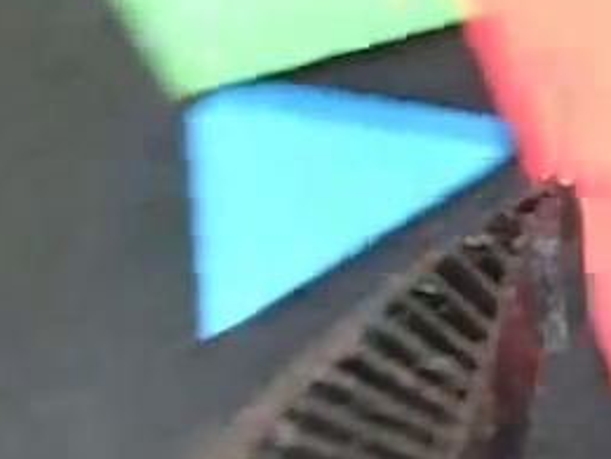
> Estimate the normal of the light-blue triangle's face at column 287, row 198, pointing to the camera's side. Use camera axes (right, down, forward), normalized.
x=-0.21, y=0.55, z=-0.81
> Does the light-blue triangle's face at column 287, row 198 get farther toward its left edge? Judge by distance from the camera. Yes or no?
yes
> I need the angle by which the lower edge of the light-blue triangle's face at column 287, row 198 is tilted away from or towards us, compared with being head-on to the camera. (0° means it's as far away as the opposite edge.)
away from us by 33°
